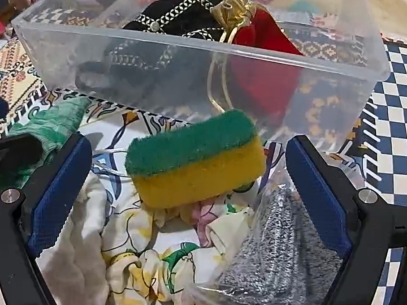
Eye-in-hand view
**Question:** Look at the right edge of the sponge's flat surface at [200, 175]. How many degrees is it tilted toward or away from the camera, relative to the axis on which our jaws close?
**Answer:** 4 degrees away

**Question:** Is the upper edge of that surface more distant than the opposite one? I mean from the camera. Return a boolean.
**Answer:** false

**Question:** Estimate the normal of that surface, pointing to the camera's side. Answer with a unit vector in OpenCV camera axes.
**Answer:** (0.13, 0.49, -0.86)

